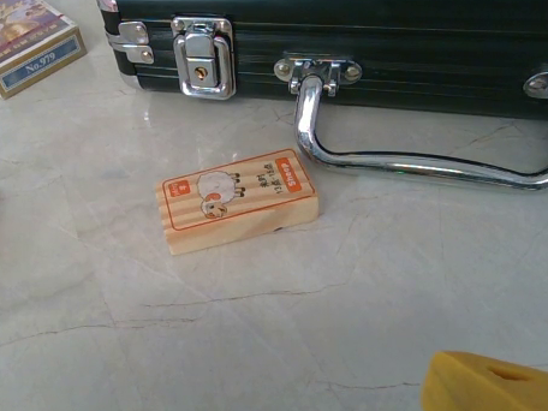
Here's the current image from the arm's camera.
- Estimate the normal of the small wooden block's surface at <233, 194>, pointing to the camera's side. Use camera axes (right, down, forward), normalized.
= [0.00, -0.58, -0.82]
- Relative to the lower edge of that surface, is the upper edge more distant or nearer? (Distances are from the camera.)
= more distant
